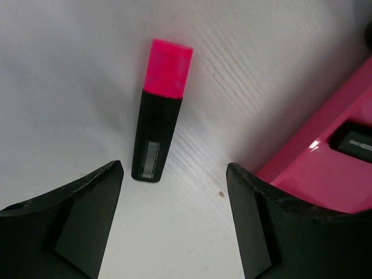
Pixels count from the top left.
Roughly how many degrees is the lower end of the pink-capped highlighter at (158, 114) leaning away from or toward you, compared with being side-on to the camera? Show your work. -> Ends: lower (145, 181); upper (172, 43)
Axis, upper to lower (right, down, forward): x=-0.23, y=0.88, z=0.42
Result: 22 degrees away
